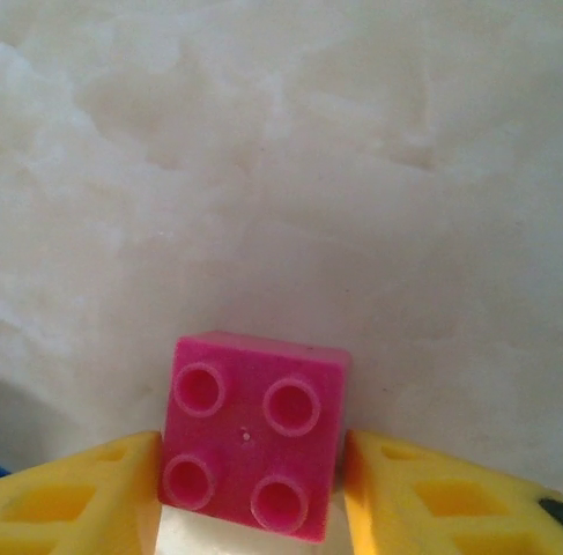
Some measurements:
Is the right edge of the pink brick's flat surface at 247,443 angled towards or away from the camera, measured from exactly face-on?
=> towards
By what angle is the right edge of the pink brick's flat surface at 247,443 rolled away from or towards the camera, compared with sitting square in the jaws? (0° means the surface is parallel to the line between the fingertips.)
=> towards by 15°
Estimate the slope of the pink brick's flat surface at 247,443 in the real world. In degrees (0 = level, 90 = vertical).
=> 0°
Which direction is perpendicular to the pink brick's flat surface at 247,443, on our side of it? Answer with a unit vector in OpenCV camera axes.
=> [-0.19, -0.05, -0.98]
